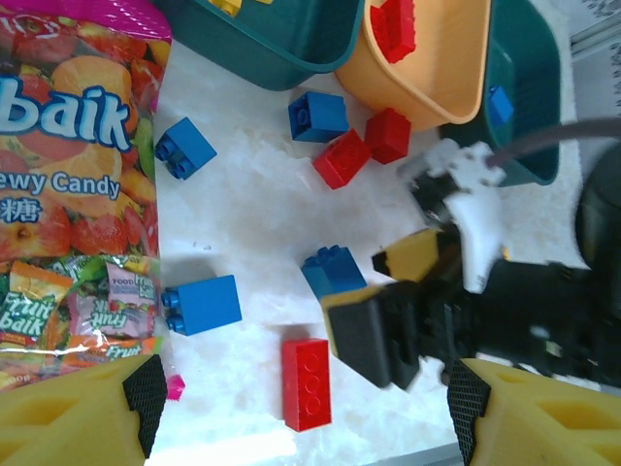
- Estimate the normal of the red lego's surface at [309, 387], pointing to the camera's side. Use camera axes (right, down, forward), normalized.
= [0.56, -0.13, -0.82]
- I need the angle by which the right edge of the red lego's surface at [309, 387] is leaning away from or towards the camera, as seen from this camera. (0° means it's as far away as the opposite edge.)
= 34° away from the camera
